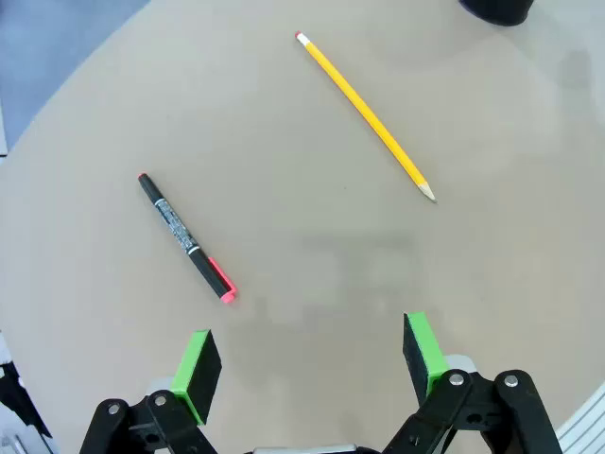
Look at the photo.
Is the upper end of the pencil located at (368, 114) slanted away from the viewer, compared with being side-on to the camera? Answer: Yes.
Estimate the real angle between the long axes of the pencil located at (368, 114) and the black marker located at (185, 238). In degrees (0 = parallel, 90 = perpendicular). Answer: 8°.
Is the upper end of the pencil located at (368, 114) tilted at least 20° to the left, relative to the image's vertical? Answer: Yes.
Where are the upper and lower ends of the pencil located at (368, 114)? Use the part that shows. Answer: (296, 32) and (434, 201)
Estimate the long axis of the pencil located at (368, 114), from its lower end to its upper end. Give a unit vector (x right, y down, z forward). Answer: (-0.54, -0.82, 0.18)
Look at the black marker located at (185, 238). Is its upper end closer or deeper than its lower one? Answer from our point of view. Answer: Deeper.
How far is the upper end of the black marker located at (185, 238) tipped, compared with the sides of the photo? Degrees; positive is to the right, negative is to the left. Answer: -37
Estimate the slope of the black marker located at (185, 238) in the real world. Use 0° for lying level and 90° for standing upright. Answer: 0°.
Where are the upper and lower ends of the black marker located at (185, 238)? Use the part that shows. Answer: (140, 174) and (233, 299)
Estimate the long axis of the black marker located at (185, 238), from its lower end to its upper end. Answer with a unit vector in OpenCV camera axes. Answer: (-0.66, -0.73, 0.19)
